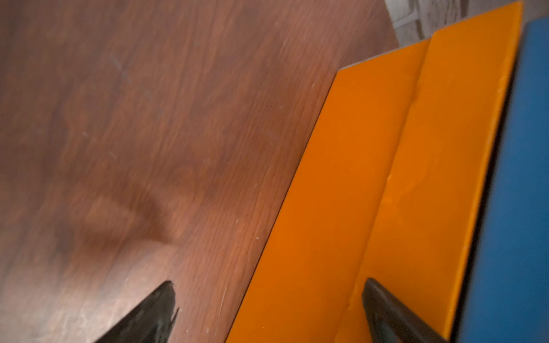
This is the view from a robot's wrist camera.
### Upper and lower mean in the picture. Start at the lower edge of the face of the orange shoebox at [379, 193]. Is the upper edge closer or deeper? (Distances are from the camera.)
Deeper

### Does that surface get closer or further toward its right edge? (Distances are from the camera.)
Closer

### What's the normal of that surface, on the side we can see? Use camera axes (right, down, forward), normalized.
x=-0.69, y=-0.44, z=-0.58

